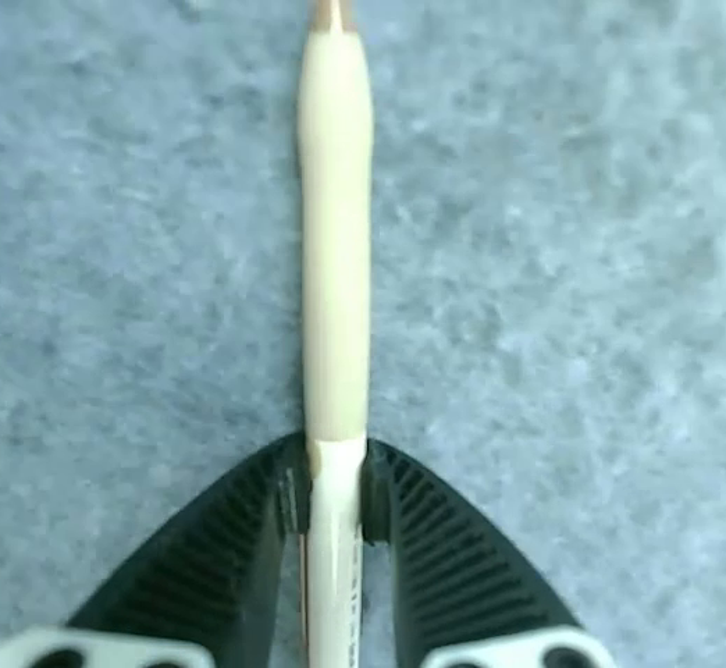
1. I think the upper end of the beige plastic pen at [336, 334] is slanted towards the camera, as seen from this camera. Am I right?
Yep
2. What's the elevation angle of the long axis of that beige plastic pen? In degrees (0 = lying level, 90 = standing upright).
2°
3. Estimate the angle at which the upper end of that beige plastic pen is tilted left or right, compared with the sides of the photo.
0°
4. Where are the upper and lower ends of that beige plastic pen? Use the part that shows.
[336, 0] and [334, 667]
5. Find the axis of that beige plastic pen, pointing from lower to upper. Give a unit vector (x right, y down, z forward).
x=0.02, y=-0.93, z=-0.36
